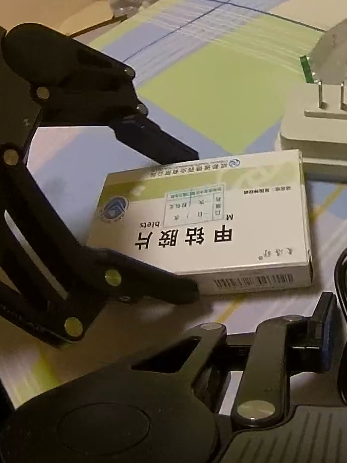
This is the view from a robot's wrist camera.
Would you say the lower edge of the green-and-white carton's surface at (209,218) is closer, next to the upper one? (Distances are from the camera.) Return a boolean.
True
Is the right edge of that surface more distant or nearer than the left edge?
Nearer.
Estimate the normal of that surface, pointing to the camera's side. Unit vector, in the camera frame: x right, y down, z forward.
[-0.35, -0.53, -0.77]
